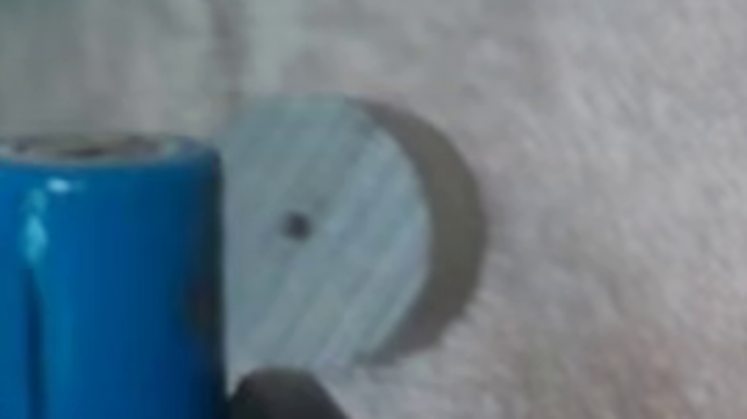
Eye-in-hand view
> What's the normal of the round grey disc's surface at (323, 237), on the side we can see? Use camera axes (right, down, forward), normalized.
(-0.38, 0.02, -0.93)
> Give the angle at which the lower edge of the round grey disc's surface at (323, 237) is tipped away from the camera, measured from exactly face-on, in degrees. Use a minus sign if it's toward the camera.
2
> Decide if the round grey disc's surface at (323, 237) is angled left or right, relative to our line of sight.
Left
